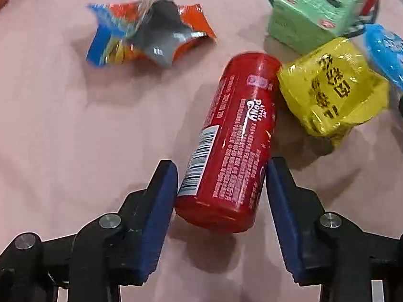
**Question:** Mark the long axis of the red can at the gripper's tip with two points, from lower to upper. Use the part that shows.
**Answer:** <212, 231> and <257, 51>

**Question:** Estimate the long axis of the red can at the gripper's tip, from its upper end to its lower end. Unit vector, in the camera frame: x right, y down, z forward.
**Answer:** (-0.27, 0.86, -0.42)

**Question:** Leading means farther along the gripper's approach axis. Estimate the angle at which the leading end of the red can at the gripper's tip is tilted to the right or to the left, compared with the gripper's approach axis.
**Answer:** 17 degrees right

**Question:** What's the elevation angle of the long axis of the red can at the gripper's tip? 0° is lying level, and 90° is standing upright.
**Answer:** 2 degrees

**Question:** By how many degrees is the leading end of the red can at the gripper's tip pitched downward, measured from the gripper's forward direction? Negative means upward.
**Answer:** -37

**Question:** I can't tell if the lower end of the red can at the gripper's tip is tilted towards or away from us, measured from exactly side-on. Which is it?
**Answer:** towards

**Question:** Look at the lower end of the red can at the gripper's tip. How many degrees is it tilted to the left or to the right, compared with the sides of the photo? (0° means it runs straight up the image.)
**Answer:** 14 degrees left

